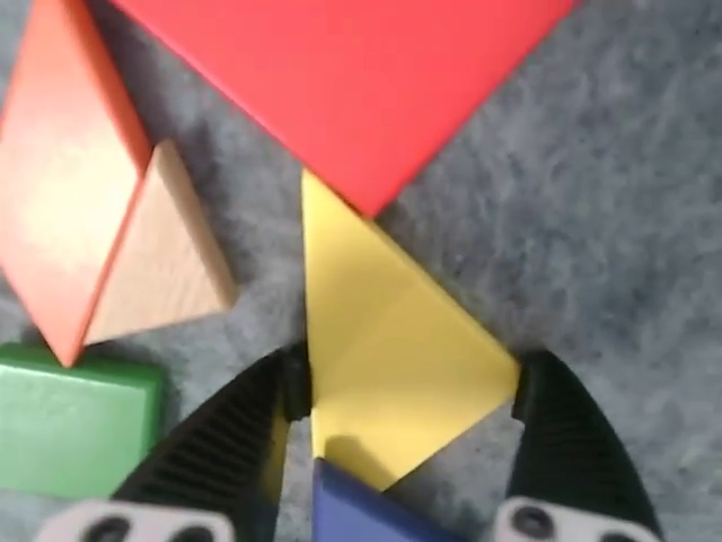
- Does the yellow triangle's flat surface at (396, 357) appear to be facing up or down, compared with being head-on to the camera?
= Down.
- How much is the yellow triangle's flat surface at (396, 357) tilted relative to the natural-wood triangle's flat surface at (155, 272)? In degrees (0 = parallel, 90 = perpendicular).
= 5°.
